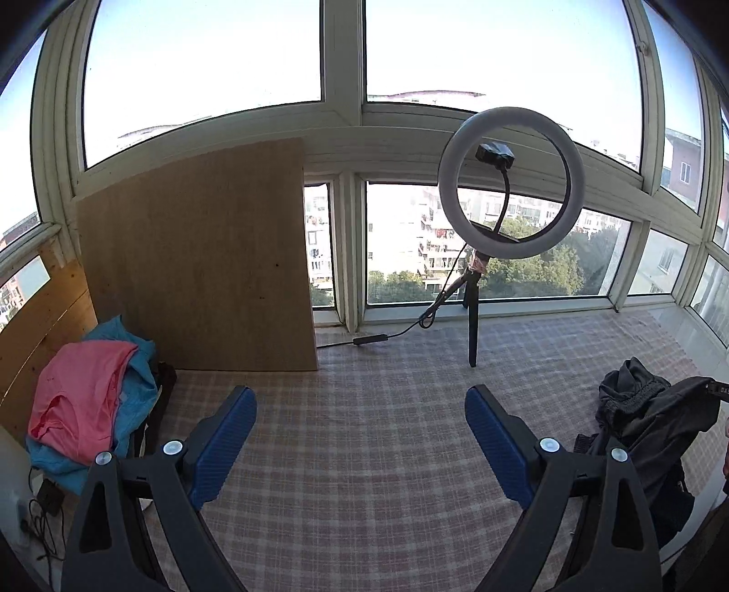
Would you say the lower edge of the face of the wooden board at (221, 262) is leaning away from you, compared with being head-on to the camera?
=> Yes
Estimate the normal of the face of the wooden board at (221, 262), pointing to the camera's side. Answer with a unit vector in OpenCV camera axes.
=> [0.08, 0.33, -0.94]
